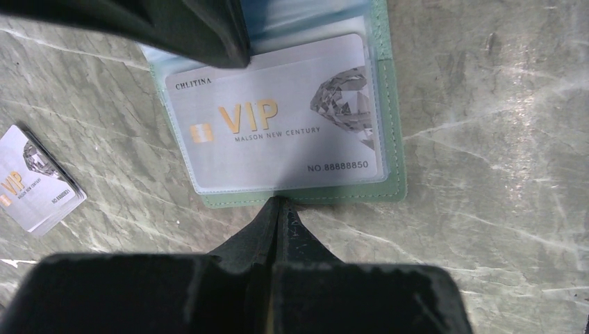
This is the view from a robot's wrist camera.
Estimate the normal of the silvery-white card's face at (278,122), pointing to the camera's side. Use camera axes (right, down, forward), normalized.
[-0.21, 0.42, -0.88]
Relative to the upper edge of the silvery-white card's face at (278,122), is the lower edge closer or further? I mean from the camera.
Further.
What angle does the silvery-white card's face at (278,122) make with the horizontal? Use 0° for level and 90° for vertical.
5°.
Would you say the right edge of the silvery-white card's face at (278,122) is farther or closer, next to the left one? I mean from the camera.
Closer.
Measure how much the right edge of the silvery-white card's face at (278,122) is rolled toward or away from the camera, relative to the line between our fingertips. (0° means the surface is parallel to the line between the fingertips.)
Toward by 12°.
